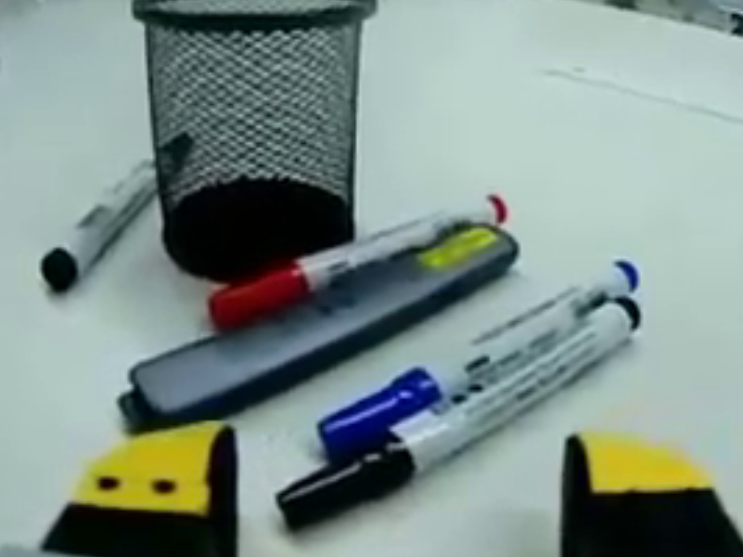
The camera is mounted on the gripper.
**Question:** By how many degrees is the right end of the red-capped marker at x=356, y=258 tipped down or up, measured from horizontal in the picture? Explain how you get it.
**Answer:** Ends: right x=502, y=199; left x=209, y=313
Result: 21 degrees up.

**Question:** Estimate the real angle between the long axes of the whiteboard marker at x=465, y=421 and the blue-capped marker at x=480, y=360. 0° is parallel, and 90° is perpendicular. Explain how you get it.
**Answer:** Ends: right x=639, y=309; left x=280, y=514
Axis, left to right (right, down, forward): [0.82, -0.29, 0.49]
Other ends: right x=635, y=268; left x=319, y=440
Other axis, left to right: [0.83, -0.31, 0.46]
Result: 2 degrees.

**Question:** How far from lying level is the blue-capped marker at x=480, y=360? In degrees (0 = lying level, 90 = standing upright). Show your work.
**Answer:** Ends: left x=319, y=440; right x=635, y=268
Axis, right to left (right, down, forward): [-0.83, 0.31, -0.46]
Up: [0.04, -0.81, -0.58]
Result: 1 degree.

